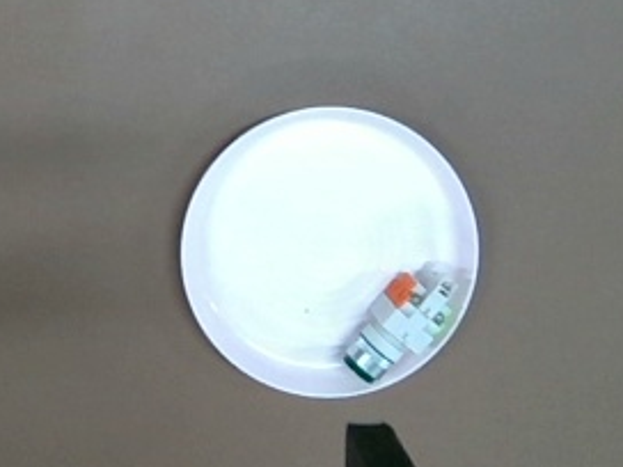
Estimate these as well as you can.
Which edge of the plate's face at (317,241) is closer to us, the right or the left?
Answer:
left
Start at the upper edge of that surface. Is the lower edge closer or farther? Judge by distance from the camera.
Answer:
farther
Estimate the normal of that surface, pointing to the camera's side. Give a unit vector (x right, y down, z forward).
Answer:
x=0.14, y=0.21, z=-0.97
